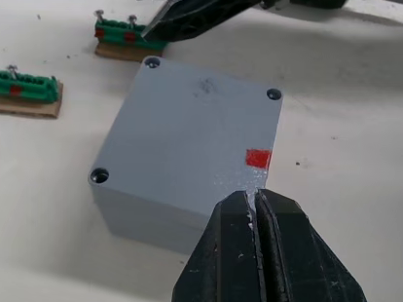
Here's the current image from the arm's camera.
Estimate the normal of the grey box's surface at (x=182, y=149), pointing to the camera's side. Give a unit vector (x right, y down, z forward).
(0.10, -0.51, -0.85)
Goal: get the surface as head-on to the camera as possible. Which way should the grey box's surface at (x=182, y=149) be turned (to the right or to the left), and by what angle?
turn it 4° left
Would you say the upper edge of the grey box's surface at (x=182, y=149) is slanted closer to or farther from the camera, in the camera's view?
farther
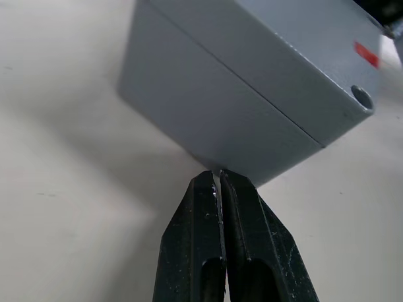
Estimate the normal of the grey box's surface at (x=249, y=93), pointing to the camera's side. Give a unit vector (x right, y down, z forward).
(-0.43, 0.57, -0.70)
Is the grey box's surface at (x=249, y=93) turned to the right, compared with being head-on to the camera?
no
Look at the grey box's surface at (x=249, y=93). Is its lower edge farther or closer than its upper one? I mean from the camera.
farther
